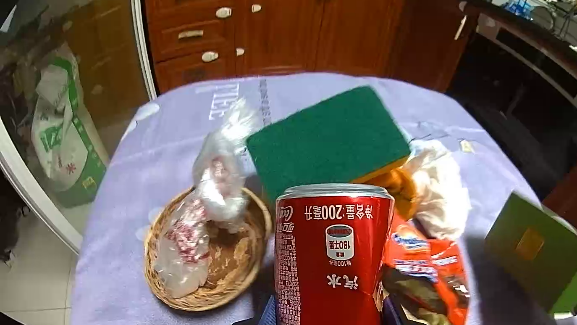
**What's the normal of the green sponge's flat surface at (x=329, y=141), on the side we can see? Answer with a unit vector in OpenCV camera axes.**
[-0.19, -0.24, -0.95]

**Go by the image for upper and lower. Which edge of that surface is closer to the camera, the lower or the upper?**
Lower

